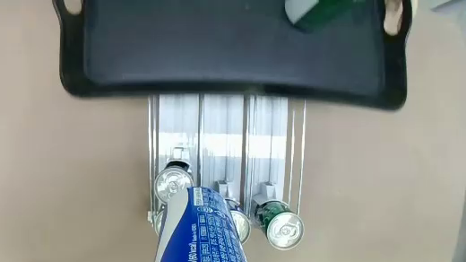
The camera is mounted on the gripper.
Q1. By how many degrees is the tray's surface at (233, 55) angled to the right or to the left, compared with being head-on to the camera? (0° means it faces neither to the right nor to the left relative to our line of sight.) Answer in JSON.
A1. {"direction": "right", "degrees": 9}

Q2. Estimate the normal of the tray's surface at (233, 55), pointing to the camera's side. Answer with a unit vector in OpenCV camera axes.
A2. (0.15, 0.11, -0.98)

